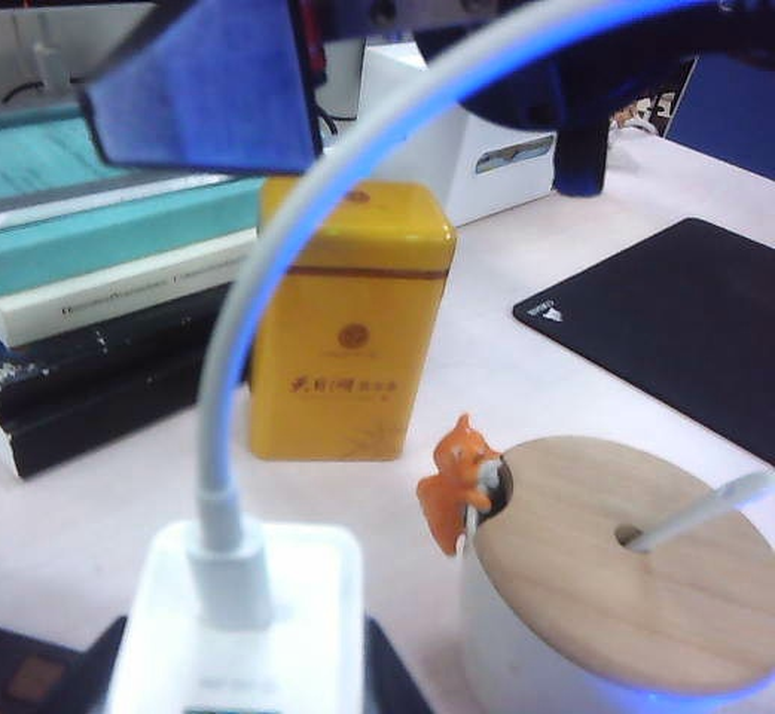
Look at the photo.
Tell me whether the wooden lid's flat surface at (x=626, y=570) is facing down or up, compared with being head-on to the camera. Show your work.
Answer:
Normal (right, down, forward): (0.15, -0.81, -0.57)
Result: up
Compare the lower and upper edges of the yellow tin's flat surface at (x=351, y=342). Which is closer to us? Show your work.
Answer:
Normal (right, down, forward): (0.18, 0.61, -0.77)
Result: upper
